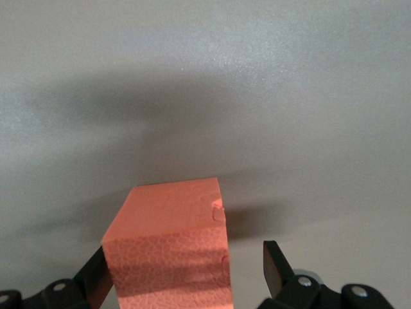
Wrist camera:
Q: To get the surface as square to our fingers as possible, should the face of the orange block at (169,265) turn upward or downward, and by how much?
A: turn it 8° up
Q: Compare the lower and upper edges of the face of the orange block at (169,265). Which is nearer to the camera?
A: upper
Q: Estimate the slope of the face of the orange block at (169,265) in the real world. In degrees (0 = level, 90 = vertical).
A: 0°
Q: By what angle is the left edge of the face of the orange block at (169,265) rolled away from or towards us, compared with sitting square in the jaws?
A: 1° towards
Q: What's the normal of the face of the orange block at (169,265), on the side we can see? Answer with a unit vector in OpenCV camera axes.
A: x=0.03, y=0.25, z=-0.97
